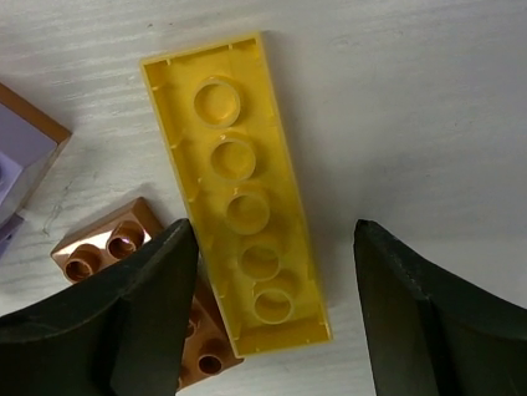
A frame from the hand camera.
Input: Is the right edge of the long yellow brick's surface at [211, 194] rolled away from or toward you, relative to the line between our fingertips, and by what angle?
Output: away from me by 1°
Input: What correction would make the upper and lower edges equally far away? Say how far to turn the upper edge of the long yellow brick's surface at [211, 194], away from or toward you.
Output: turn it away from me by 23°
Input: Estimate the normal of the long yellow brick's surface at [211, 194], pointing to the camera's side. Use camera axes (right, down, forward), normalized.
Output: [-0.02, 0.40, -0.92]
